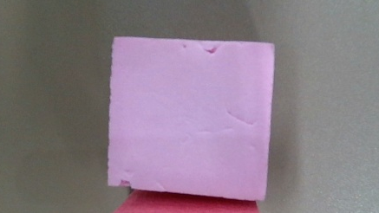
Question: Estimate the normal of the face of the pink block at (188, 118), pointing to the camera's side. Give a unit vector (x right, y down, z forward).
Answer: x=-0.21, y=-0.02, z=-0.98

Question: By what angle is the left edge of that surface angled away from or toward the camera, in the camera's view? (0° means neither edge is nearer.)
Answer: Away by 13 degrees

